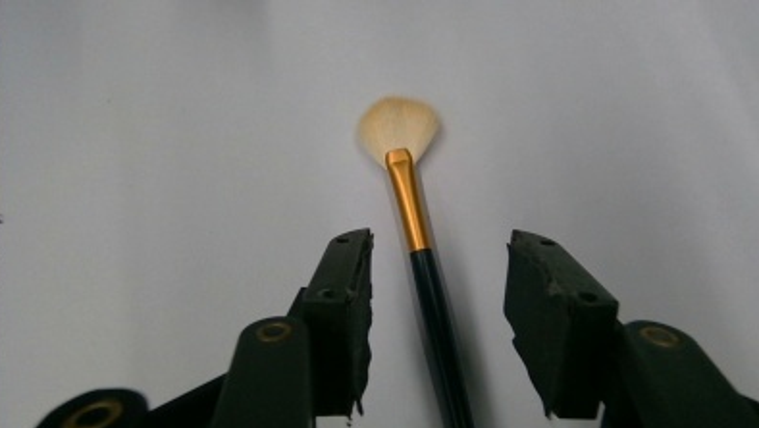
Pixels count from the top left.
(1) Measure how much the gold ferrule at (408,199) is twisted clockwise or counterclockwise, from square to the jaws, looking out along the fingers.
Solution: 15 degrees counterclockwise.
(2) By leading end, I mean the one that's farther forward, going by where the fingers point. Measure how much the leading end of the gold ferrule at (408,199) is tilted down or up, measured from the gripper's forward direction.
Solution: 60 degrees up.
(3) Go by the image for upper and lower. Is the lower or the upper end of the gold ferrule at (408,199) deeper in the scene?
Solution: The upper end.
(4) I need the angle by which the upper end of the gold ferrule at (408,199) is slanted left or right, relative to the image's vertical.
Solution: 13 degrees left.
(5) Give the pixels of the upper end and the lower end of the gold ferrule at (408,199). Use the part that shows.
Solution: (396,149) and (420,249)
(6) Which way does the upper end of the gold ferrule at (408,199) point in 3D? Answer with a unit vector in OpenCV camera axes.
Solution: (-0.21, -0.95, 0.25)
